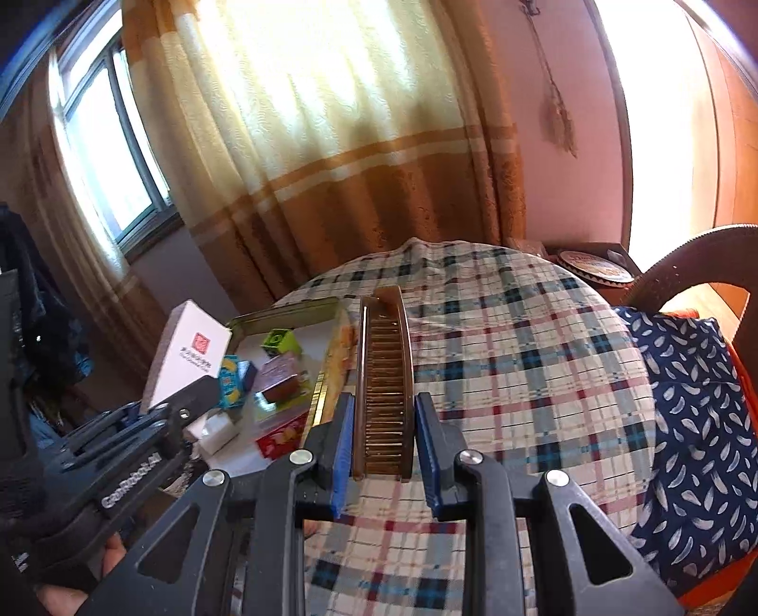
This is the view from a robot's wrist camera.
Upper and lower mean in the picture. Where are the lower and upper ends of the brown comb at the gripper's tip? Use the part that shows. column 383, row 480 and column 384, row 286
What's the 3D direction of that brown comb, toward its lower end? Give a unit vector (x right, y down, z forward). x=-0.02, y=0.78, z=-0.62
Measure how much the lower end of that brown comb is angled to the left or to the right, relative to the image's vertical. 0 degrees
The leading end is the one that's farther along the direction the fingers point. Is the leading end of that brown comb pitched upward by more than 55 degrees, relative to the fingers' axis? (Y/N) N
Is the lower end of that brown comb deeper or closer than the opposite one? closer
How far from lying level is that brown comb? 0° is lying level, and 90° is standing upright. 17 degrees
